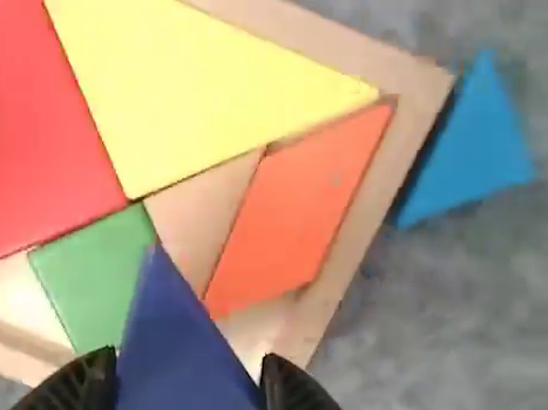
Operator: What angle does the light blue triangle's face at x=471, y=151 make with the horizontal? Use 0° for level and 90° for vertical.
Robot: 6°
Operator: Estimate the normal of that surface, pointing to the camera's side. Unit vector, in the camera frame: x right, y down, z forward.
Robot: [0.02, 0.11, -0.99]
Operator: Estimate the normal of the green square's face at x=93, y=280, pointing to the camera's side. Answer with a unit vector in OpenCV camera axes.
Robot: [0.07, 0.10, -0.99]
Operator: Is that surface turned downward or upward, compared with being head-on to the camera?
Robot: downward
